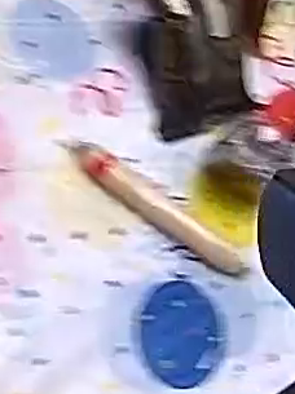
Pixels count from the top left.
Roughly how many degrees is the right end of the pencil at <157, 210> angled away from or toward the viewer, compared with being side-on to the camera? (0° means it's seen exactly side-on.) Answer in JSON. {"direction": "away", "degrees": 3}
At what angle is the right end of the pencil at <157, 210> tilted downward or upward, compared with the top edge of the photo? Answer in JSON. {"direction": "down", "degrees": 37}
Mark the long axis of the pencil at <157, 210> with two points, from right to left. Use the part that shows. <245, 274> and <70, 144>
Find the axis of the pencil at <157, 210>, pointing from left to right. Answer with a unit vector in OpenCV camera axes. [0.80, 0.60, 0.03]
